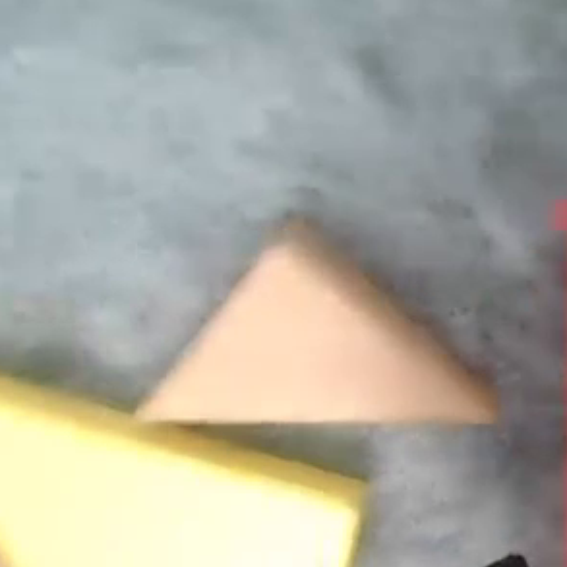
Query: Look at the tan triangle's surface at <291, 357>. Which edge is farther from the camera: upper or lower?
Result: Lower
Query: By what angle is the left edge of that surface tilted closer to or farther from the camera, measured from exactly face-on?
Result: 22 degrees farther
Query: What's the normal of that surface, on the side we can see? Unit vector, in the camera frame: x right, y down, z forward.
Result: [-0.35, 0.35, -0.87]
